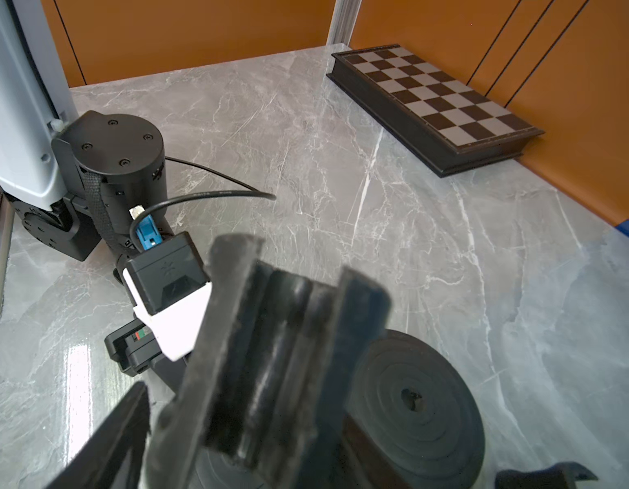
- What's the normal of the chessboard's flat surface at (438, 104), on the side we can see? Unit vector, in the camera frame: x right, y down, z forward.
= [0.23, -0.59, -0.77]
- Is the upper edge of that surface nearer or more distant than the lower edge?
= more distant
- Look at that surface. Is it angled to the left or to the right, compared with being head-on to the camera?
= to the right
